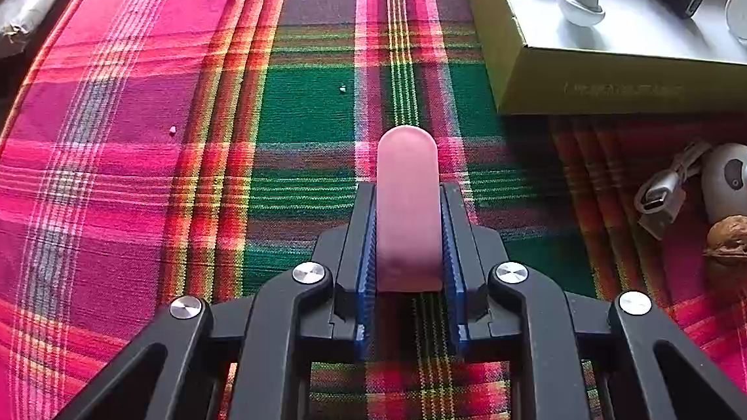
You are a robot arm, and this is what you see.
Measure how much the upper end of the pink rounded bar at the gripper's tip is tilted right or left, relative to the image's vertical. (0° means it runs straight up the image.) 1 degree right
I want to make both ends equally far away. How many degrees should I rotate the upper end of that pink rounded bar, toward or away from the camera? turn it 4 degrees toward the camera
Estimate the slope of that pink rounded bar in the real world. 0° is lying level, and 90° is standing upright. 19 degrees
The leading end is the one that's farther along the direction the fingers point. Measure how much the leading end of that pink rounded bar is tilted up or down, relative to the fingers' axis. 55 degrees up
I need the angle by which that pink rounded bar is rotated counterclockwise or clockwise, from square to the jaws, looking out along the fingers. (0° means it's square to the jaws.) 1 degree clockwise
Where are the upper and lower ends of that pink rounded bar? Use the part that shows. (408, 126) and (406, 292)
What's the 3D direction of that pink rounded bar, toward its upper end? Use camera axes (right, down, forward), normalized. x=0.03, y=-1.00, z=0.06
